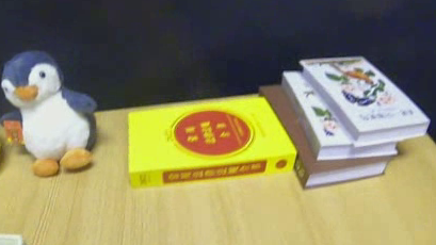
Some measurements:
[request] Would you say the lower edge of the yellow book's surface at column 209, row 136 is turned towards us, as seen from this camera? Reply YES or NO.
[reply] YES
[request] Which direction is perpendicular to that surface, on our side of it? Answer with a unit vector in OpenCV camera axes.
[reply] [0.03, -0.82, -0.58]
